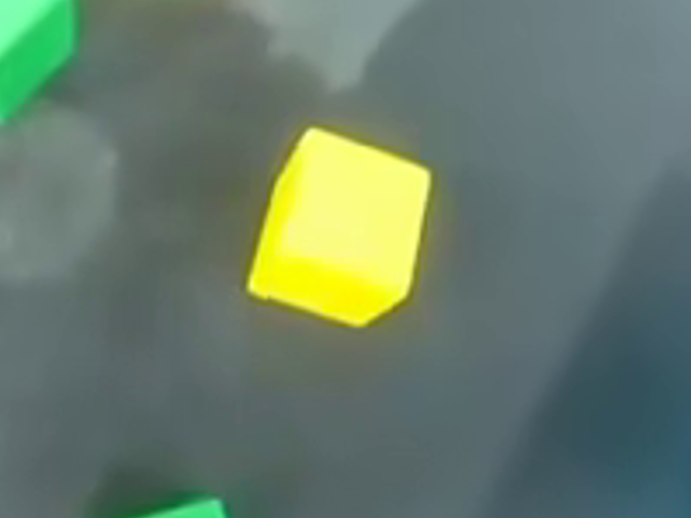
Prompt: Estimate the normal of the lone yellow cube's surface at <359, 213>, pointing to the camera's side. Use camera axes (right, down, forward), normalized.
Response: x=0.29, y=-0.29, z=-0.91

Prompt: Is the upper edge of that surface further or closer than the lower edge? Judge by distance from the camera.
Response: further

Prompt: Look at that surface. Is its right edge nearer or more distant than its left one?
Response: more distant

